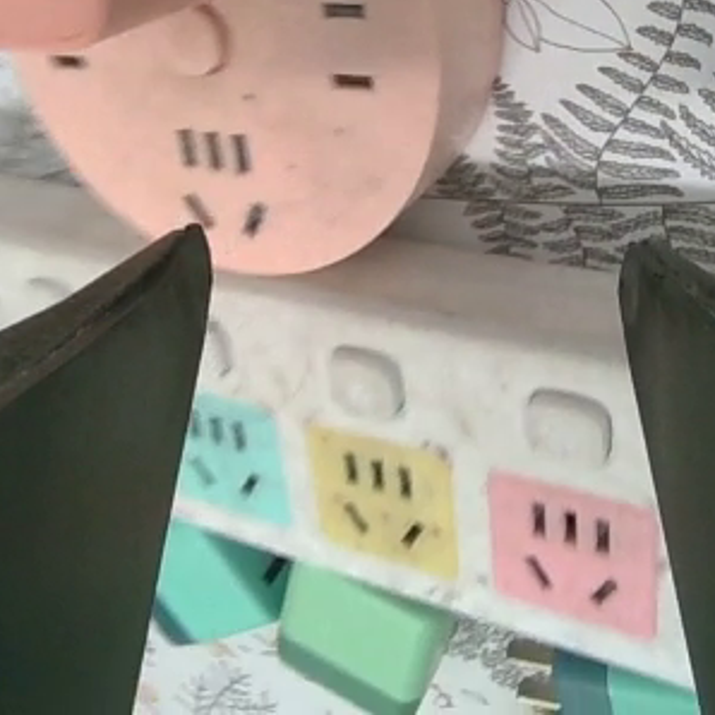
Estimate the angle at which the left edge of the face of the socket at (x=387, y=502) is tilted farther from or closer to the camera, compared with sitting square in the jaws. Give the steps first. Normal (right, down, forward): [-0.47, 0.56, -0.68]
Line between the fingertips: [1.00, 0.01, -0.07]
Result: Farther from the camera by 24°
